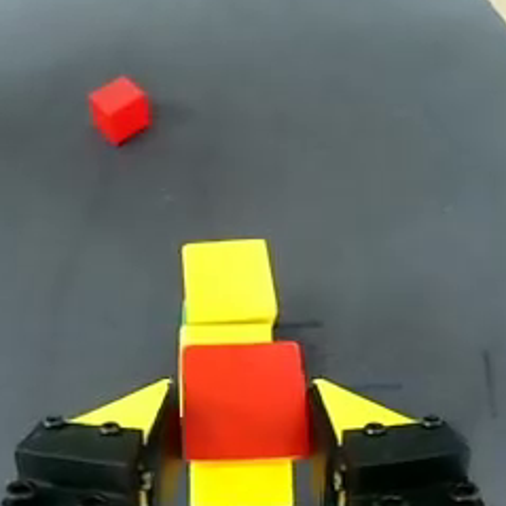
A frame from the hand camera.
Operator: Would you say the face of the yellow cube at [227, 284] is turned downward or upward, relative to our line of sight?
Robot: Up.
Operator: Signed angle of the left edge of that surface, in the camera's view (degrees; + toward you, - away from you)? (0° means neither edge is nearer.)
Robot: 0
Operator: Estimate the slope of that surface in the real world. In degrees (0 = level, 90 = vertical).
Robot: 1 degree.
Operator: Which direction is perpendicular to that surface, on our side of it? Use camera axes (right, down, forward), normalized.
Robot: x=0.05, y=-0.49, z=-0.87
